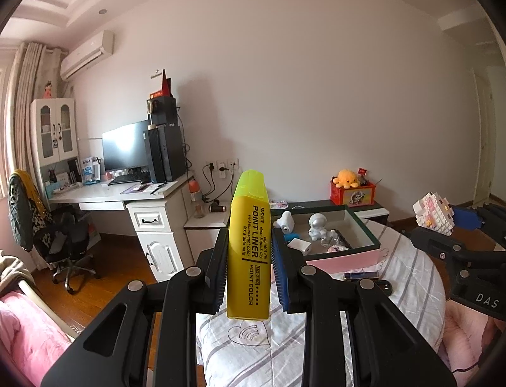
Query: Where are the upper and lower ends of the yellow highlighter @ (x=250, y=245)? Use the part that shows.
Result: (x=252, y=169) and (x=247, y=319)
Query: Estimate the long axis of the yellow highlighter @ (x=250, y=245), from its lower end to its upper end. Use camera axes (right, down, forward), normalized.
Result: [0.02, -0.85, 0.53]
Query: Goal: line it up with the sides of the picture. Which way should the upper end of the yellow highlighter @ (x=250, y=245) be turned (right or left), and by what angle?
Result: turn it left by 2°
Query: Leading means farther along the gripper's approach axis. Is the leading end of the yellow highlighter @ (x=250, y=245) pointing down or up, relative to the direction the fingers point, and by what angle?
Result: up by 40°
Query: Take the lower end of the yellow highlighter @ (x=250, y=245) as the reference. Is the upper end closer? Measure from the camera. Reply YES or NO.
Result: NO
